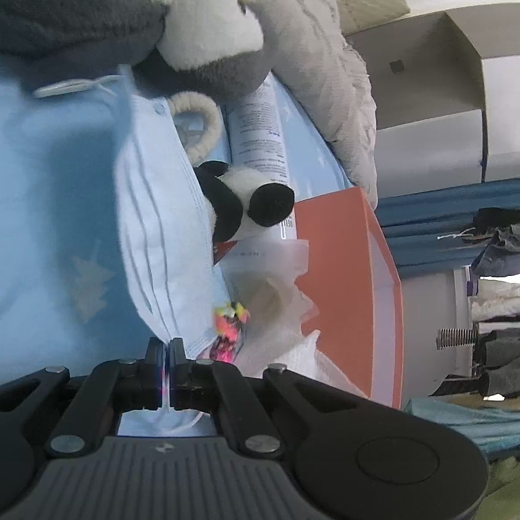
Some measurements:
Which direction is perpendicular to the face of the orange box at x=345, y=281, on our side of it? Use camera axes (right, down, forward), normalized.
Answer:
x=-0.48, y=-0.40, z=-0.78
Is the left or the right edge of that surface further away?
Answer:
Left.
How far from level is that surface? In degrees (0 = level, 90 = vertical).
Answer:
90 deg.
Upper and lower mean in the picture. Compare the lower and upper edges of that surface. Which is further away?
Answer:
Upper.
